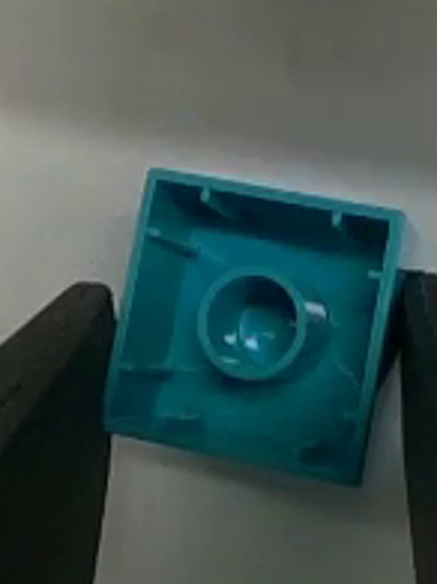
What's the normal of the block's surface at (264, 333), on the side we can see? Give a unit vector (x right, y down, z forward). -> x=-0.15, y=-0.24, z=-0.96
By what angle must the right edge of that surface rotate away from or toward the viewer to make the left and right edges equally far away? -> turn it 7 degrees away from the viewer
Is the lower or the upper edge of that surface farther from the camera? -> upper
